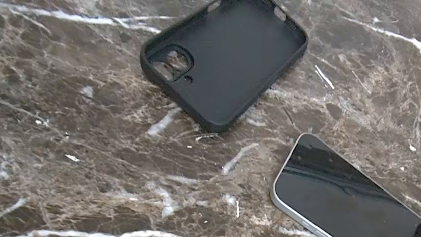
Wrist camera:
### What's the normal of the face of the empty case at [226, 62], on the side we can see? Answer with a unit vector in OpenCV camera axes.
(0.18, -0.68, -0.71)

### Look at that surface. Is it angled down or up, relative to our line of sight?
Up.

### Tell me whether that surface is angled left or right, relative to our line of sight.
Right.

